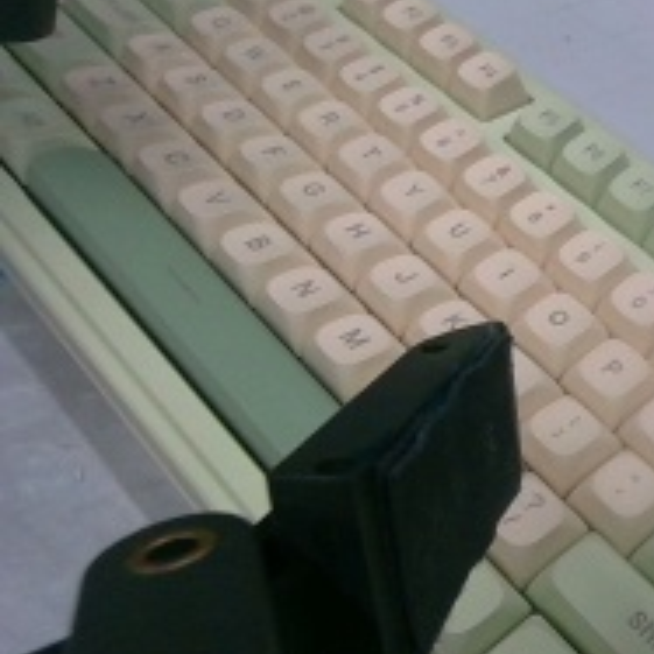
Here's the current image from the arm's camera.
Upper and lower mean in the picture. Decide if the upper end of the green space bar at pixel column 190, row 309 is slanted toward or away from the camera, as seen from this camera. away
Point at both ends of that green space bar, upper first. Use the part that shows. column 47, row 154 and column 308, row 440
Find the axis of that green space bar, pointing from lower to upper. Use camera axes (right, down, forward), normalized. [-0.51, -0.58, 0.63]
